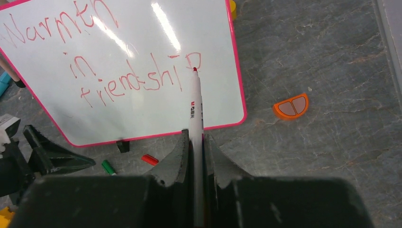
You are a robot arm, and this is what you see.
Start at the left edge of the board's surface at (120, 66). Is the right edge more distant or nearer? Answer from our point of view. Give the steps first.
Normal (right, down, forward): x=-0.09, y=0.53, z=-0.85
Result: nearer
